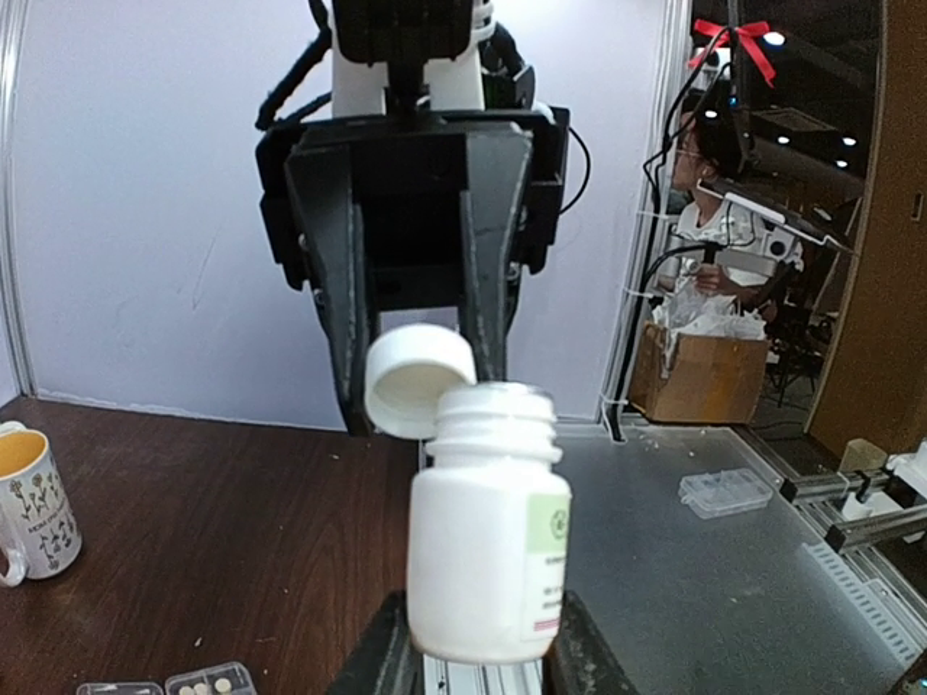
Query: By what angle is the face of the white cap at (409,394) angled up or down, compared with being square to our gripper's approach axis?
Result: 17° down
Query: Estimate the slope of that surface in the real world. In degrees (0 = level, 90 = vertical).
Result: 71°
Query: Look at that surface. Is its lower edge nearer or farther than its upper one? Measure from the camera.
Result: farther
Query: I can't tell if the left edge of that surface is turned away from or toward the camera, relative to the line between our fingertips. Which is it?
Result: toward
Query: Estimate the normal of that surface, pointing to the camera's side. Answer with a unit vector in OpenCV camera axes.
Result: (0.11, 0.63, -0.77)
